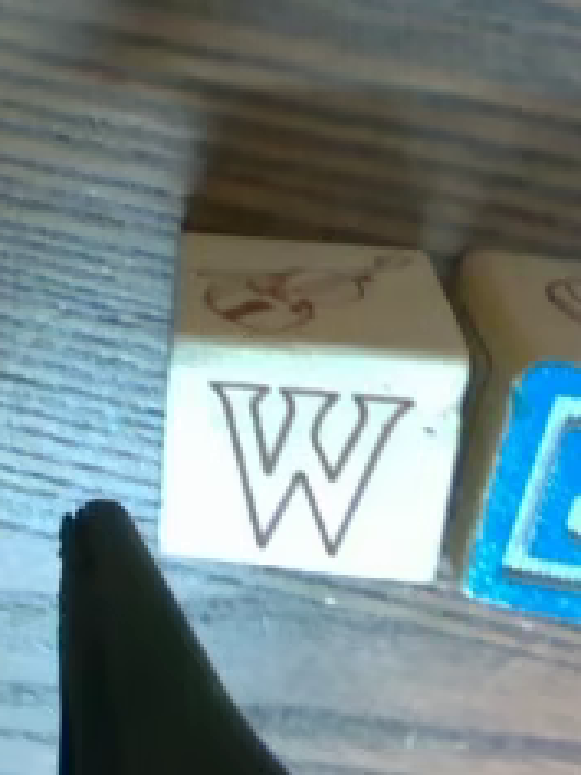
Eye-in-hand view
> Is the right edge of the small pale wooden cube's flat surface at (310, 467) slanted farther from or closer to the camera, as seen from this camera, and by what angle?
Farther from the camera by 5 degrees.
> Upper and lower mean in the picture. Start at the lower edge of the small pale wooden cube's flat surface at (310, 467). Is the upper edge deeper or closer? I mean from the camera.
Closer.
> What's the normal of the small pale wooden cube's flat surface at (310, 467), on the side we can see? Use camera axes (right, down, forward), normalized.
x=0.07, y=0.47, z=-0.88
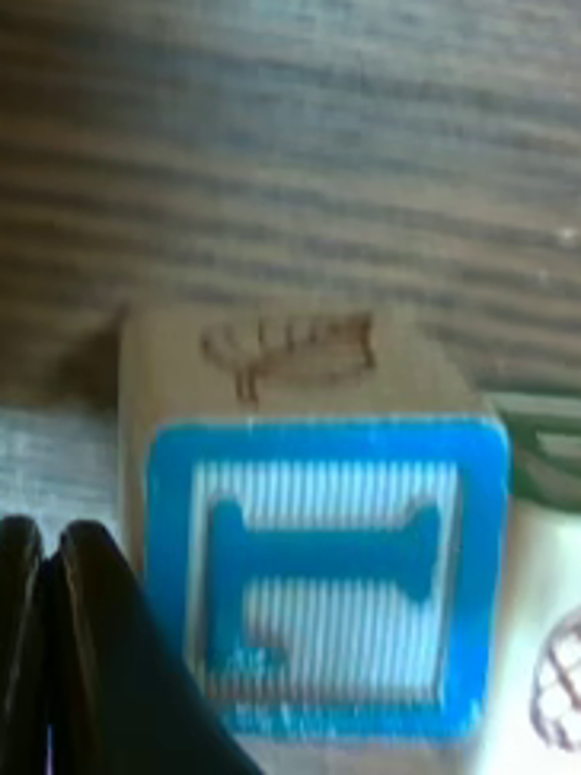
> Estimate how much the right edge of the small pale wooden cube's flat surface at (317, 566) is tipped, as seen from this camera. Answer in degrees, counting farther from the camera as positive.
16
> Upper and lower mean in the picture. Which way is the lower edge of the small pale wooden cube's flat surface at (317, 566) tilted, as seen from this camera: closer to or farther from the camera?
Farther from the camera.
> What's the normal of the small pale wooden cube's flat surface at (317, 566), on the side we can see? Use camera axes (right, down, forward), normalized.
x=0.24, y=0.29, z=-0.93
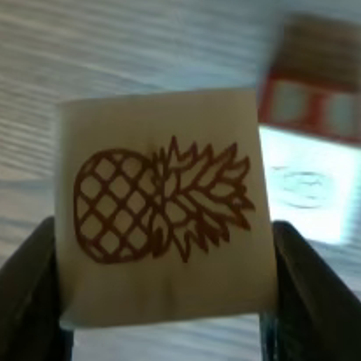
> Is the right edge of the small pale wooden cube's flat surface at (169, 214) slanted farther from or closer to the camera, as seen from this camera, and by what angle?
Farther from the camera by 2 degrees.
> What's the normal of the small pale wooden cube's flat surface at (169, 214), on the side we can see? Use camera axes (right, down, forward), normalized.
x=0.05, y=-0.04, z=-1.00
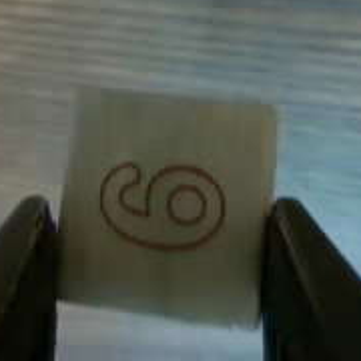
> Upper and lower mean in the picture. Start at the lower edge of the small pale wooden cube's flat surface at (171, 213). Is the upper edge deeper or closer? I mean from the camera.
Closer.
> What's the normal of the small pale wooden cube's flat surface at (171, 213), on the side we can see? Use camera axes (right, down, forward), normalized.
x=-0.05, y=0.11, z=-0.99
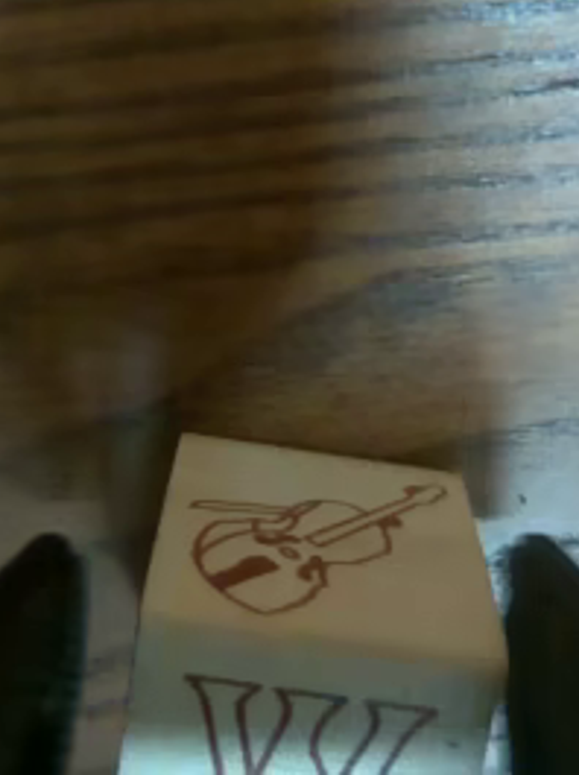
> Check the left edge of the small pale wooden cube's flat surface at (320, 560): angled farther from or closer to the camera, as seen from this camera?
Closer to the camera.
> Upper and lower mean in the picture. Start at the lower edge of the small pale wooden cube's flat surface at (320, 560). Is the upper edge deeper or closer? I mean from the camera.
Deeper.
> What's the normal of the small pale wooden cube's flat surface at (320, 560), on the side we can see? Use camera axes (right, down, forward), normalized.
x=0.13, y=-0.88, z=-0.47
